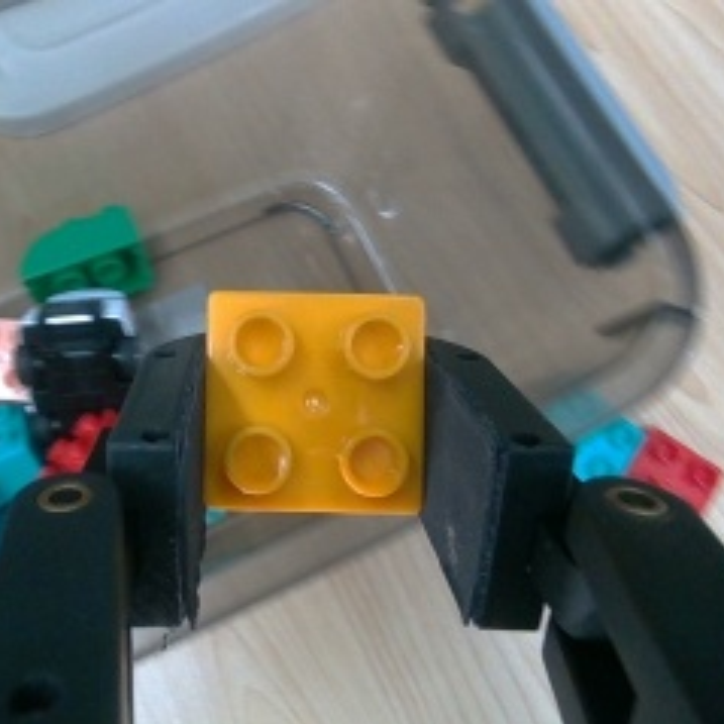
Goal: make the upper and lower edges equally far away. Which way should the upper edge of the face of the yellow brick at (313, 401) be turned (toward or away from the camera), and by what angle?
turn it 1 degree toward the camera
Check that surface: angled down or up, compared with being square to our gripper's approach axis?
up
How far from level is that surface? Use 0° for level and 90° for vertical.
11 degrees
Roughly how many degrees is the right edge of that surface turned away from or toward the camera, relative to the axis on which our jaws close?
3 degrees toward
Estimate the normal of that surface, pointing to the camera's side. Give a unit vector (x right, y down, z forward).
x=0.13, y=-0.07, z=-0.99
